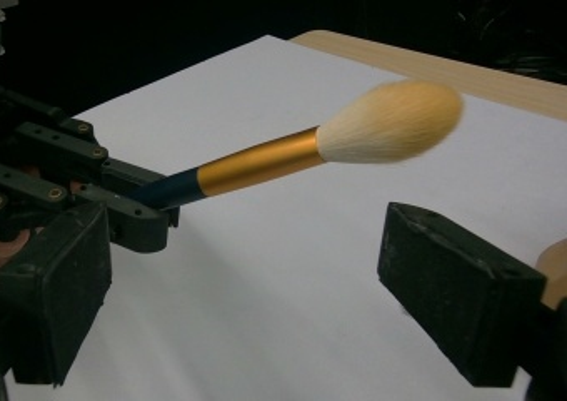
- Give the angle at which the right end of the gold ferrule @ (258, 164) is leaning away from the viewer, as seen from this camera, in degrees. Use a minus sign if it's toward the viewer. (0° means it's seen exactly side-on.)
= -24
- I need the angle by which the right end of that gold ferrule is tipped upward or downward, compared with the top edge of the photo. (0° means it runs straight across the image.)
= upward by 18°
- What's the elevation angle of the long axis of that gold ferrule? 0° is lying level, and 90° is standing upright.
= 21°
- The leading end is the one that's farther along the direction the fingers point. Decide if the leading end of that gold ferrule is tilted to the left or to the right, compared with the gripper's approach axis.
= to the left
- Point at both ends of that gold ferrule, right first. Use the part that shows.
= (321, 144) and (199, 183)
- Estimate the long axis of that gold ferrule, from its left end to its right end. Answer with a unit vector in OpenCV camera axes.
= (0.90, -0.23, -0.36)
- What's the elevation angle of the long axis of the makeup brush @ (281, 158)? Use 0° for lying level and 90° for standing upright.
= 23°
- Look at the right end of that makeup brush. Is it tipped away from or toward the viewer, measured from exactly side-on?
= toward the viewer
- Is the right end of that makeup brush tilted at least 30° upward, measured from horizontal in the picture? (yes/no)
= no
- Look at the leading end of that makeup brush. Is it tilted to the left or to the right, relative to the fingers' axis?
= to the left
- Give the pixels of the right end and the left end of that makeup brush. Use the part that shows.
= (462, 103) and (130, 204)
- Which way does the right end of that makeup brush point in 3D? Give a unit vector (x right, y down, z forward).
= (0.88, -0.20, -0.43)
